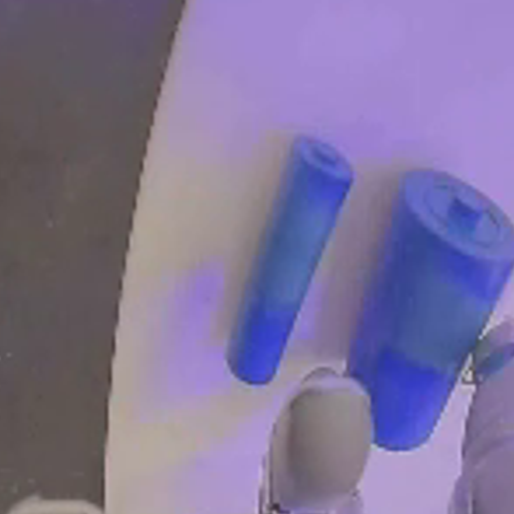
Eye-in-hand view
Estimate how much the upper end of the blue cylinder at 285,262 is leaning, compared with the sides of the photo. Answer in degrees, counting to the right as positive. 20
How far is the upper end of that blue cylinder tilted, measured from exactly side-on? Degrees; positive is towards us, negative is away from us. 30
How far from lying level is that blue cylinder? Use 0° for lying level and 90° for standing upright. 1 degree
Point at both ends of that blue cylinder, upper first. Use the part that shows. 331,146 and 244,380
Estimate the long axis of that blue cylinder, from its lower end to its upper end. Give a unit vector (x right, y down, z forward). (0.33, -0.81, -0.49)
